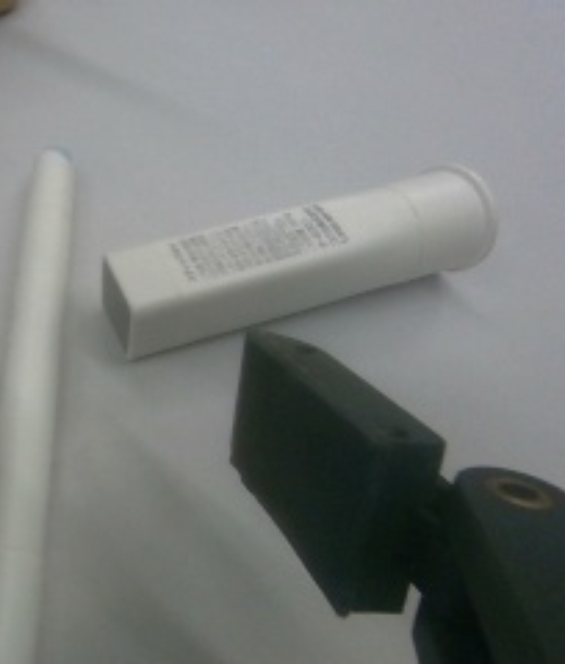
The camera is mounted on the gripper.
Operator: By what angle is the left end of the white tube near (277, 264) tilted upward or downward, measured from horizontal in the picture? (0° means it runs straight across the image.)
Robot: 15 deg down
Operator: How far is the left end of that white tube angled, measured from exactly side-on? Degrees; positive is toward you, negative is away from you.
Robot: 30
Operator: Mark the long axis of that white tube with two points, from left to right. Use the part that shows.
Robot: (106, 311) and (493, 206)
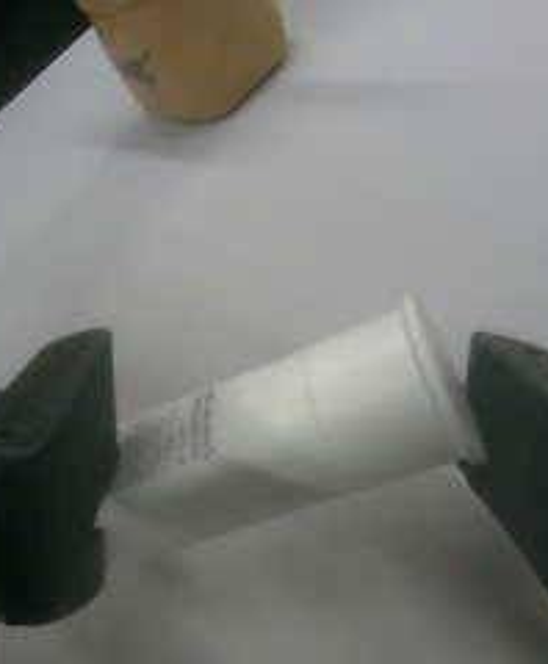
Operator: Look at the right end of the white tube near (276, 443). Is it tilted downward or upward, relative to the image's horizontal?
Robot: up
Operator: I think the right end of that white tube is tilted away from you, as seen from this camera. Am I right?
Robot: nope
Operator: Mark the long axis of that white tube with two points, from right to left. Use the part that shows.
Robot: (457, 374) and (94, 512)
